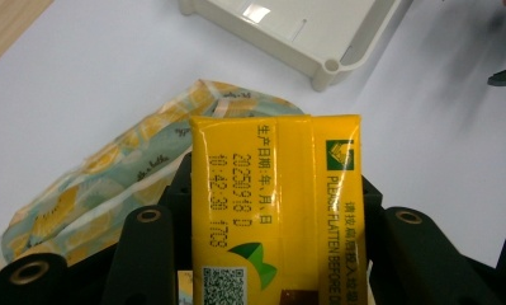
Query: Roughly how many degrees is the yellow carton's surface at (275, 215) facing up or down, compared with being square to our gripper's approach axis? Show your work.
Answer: Normal (right, down, forward): (0.02, -0.08, -1.00)
Fingers: (-0.05, -0.30, 0.95)
Result: up by 22°
